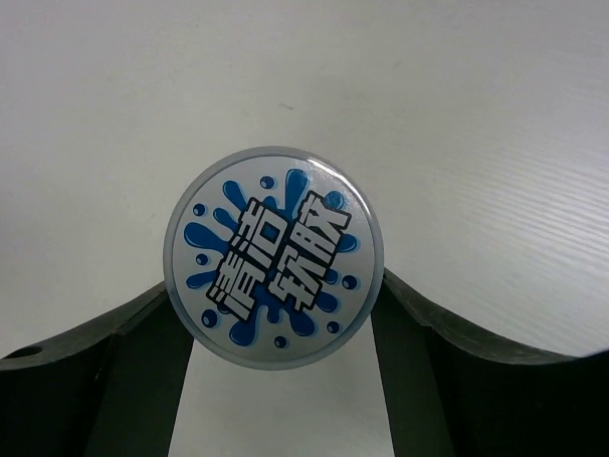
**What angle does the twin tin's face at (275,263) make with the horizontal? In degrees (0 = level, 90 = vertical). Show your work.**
Normal (right, down, forward): x=-0.04, y=-0.01, z=-1.00
Up: x=-0.33, y=-0.10, z=-0.94
Result: 18°

